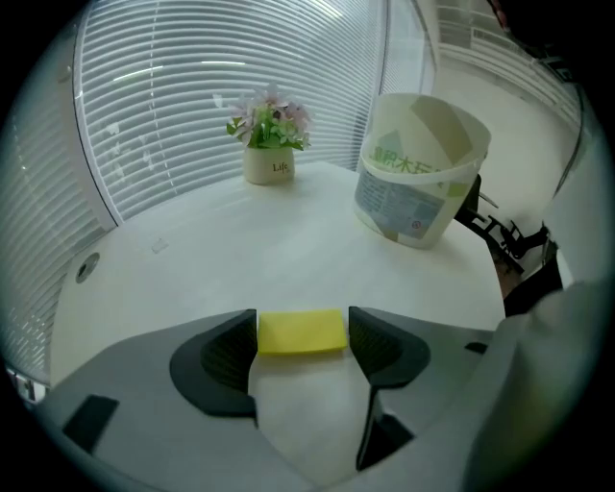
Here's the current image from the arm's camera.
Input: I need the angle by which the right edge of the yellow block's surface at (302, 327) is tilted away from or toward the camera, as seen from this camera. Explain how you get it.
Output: Normal (right, down, forward): x=0.07, y=-0.63, z=-0.77
Result: Away from the camera by 2 degrees.
